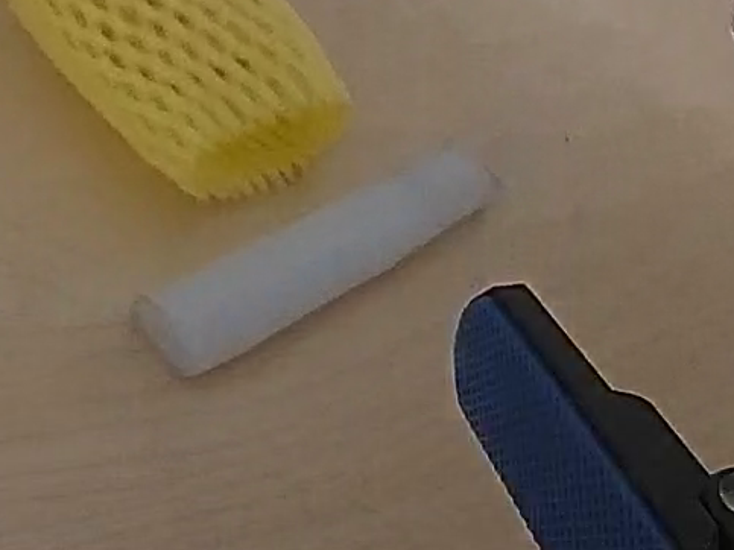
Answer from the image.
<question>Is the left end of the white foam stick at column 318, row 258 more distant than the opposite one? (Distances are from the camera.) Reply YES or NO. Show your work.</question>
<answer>Ends: left column 149, row 350; right column 482, row 158
Axis, right to left (right, down, forward): [-0.68, 0.41, -0.61]
Result: NO</answer>
